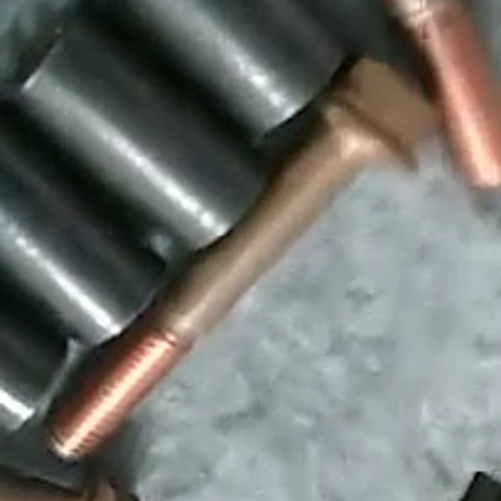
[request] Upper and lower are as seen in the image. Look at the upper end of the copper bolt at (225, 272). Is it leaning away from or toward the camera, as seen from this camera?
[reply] toward
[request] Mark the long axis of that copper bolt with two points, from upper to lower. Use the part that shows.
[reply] (405, 82) and (55, 451)
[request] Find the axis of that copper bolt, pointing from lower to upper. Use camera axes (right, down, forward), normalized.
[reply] x=0.67, y=-0.72, z=-0.19
